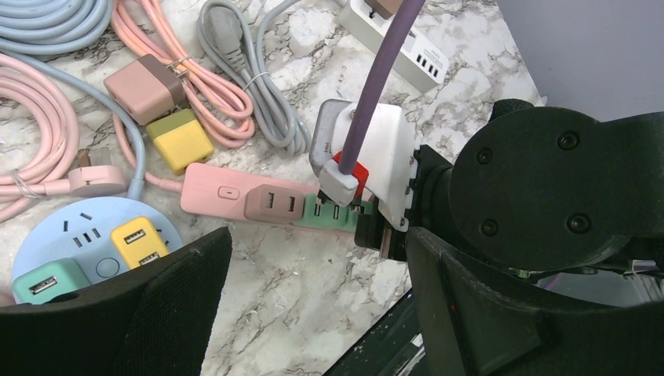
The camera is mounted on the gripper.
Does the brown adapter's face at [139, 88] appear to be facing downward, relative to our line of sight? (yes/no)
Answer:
no
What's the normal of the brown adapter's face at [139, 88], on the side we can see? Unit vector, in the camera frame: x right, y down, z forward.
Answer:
(0.25, -0.25, -0.93)
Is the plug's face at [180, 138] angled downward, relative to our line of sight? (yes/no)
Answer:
no
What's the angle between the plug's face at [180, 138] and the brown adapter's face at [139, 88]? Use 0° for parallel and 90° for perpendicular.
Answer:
14°
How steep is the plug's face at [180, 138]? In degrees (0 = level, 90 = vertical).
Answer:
1°
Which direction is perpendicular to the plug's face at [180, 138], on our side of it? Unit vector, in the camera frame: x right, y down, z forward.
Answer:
(0.46, -0.13, -0.88)
